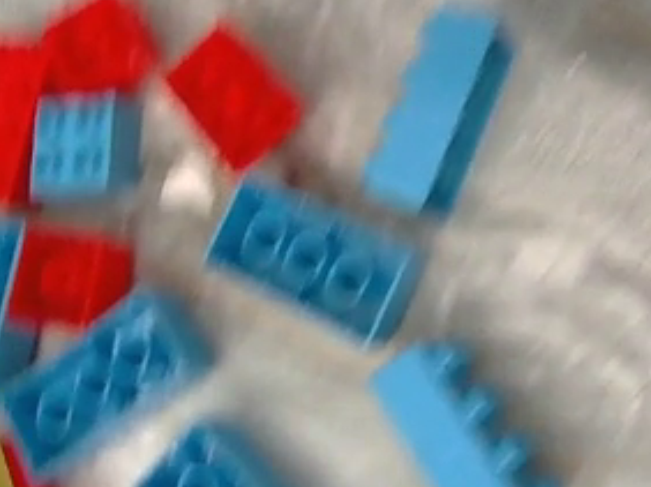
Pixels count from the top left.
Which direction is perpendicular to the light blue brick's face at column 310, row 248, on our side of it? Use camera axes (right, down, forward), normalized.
(-0.42, -0.08, -0.90)
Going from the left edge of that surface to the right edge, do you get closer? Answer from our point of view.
Yes.
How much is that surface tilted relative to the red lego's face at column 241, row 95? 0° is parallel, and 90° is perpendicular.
2°.
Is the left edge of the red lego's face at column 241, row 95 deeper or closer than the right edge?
Deeper.
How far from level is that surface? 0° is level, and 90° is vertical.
4°.
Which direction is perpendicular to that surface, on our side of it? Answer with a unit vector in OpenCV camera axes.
(-0.40, -0.06, -0.91)
